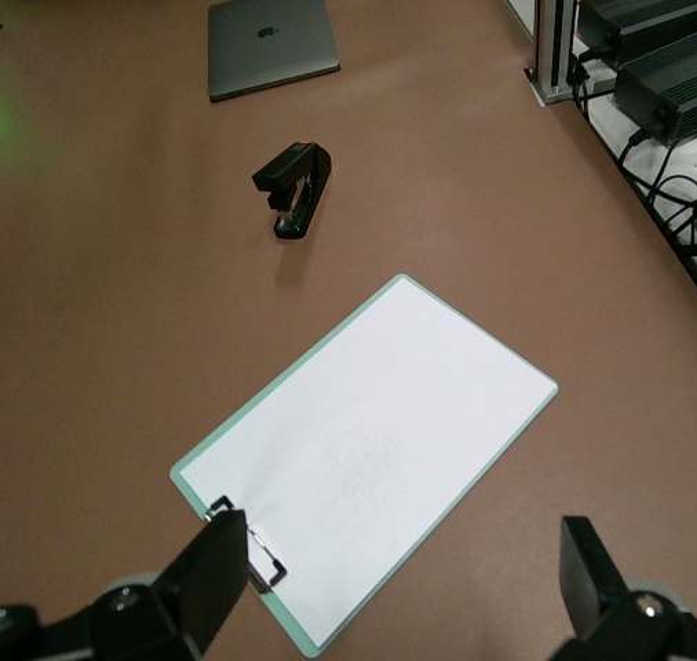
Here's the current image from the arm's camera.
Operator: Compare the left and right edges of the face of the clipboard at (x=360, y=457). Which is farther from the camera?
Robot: the left edge
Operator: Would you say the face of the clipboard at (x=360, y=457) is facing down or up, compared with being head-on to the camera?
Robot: up
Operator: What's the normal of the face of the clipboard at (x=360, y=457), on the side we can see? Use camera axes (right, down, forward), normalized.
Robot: x=-0.24, y=-0.55, z=-0.80
